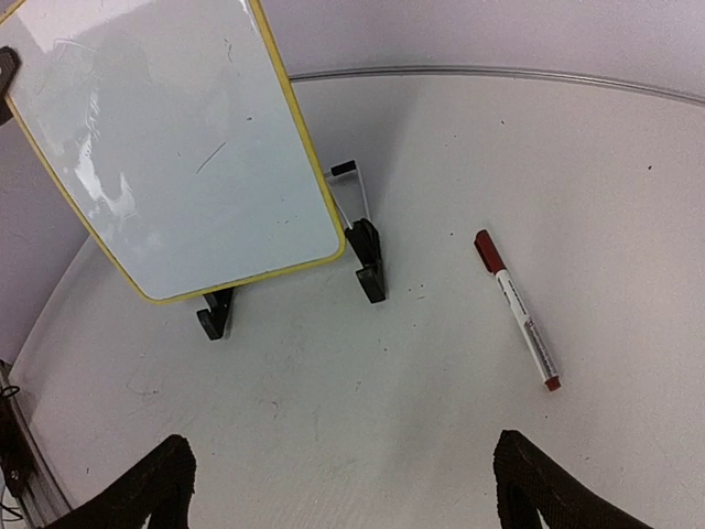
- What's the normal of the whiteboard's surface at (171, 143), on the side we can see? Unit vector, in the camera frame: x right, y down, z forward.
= (0.06, 0.60, -0.80)
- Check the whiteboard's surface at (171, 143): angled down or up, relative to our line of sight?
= Down.
